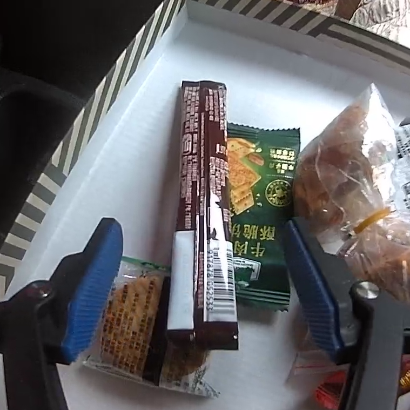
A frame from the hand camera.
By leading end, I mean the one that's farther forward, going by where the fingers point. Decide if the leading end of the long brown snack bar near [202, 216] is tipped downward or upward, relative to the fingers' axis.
Up.

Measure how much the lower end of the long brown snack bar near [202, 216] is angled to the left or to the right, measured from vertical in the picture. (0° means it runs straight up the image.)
0 degrees.

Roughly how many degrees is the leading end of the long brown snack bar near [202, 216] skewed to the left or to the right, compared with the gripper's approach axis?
0 degrees.

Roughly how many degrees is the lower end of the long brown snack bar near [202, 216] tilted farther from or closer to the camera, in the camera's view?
Closer by 33 degrees.

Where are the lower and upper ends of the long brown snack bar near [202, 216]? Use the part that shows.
[202, 350] and [201, 81]

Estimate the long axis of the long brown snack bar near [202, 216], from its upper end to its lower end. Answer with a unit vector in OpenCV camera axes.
[0.01, 0.87, -0.49]

